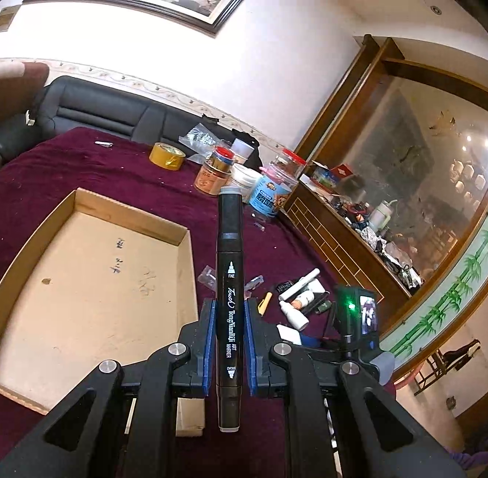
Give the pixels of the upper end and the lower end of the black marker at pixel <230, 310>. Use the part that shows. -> <231, 186> and <228, 431>
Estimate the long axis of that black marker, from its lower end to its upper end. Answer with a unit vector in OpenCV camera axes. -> x=-0.01, y=-0.97, z=0.24
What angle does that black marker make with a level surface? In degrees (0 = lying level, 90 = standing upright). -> 39 degrees
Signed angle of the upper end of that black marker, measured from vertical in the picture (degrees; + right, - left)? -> 1
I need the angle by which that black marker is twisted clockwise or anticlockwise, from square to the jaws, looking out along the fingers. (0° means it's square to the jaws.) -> 0 degrees
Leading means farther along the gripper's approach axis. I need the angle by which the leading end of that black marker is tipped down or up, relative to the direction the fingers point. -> 63 degrees up
